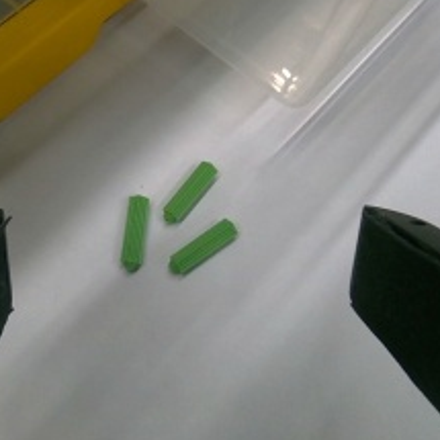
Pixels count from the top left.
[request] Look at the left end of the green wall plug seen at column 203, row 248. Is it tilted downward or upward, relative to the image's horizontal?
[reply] Down
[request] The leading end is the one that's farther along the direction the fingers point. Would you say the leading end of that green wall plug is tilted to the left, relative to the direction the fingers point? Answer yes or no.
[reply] No
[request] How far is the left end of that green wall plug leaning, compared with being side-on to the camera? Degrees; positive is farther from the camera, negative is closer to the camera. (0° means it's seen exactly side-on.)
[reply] -14
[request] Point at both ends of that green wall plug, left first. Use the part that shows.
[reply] column 171, row 270 and column 234, row 226
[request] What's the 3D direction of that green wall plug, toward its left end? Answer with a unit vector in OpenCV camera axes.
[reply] x=-0.78, y=0.55, z=-0.30
